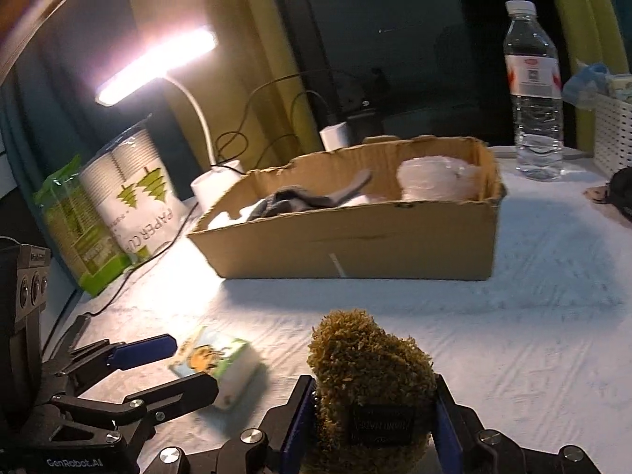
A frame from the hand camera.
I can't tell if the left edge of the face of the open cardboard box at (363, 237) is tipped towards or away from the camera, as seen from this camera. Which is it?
away
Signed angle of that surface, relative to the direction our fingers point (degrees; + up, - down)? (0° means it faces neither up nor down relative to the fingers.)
-44
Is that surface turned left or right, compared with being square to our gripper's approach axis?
left
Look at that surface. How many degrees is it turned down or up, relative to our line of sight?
46 degrees down
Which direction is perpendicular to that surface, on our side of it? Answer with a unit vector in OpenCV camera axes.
[-0.32, 0.70, -0.64]
